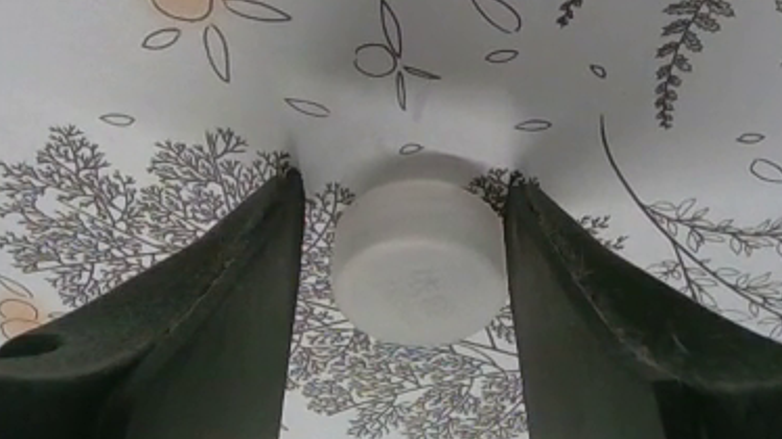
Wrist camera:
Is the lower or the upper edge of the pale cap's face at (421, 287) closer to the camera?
upper
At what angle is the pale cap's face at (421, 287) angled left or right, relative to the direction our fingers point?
3 deg right
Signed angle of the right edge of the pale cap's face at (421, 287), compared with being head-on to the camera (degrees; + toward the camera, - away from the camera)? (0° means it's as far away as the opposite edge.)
-6
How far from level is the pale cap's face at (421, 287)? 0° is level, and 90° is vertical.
5 deg
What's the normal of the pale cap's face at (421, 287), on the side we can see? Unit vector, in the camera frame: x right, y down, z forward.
x=0.03, y=0.75, z=-0.67
